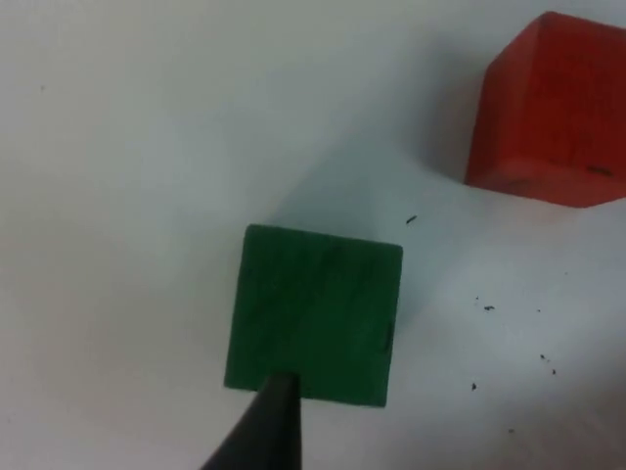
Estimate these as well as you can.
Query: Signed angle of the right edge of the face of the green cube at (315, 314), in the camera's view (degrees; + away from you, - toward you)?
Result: 2
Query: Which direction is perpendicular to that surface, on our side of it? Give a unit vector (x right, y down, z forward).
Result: (0.03, -0.10, -0.99)
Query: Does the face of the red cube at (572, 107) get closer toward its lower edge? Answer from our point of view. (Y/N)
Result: Y
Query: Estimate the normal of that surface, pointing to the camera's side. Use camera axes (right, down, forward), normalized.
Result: (0.04, -0.11, -0.99)
